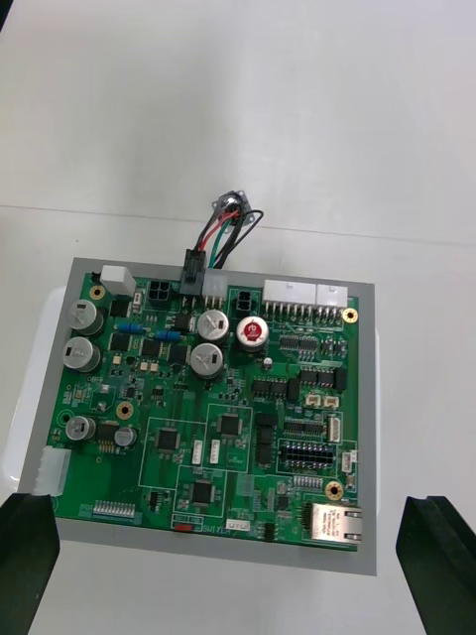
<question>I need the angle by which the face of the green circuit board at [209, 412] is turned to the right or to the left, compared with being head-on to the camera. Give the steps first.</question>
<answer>Normal (right, down, forward): x=0.00, y=-0.30, z=-0.95
Result: Left by 4 degrees</answer>
